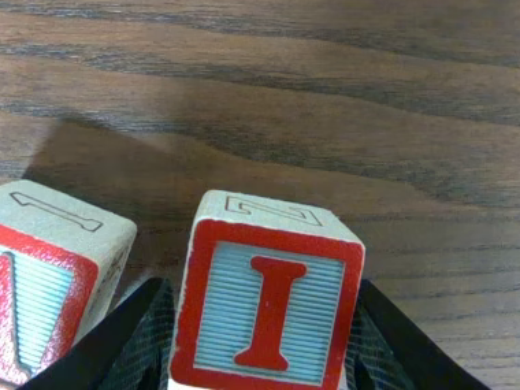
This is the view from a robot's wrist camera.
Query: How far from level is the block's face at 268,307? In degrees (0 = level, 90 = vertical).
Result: 4 degrees.
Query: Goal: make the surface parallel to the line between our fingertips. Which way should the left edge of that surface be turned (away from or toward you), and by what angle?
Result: Turn it 3 degrees away from me.
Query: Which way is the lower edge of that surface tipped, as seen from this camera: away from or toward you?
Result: Away.
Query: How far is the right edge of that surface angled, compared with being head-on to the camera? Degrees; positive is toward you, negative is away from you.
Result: -5
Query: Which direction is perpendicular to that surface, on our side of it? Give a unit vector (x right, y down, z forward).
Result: x=0.07, y=0.09, z=-0.99
